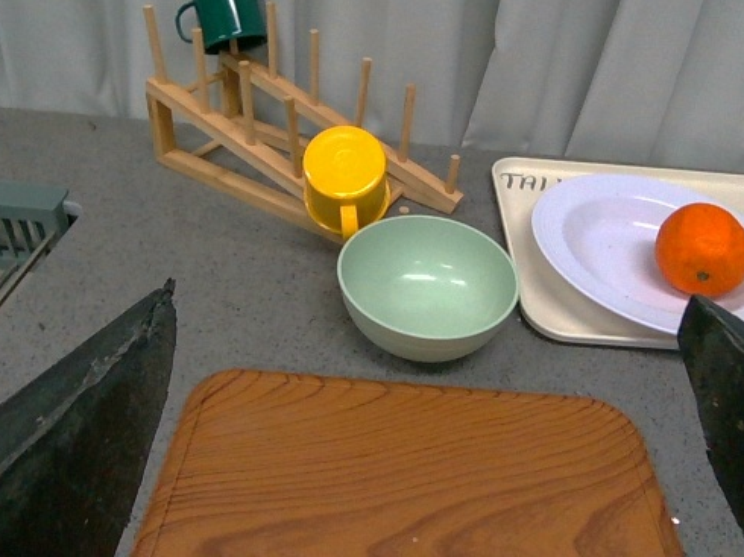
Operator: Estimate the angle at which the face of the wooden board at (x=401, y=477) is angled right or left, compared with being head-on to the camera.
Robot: 7 deg right
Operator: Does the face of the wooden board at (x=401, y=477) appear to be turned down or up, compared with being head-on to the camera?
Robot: Up
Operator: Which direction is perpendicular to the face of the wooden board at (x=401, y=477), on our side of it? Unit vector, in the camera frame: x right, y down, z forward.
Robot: x=0.07, y=-0.75, z=-0.66
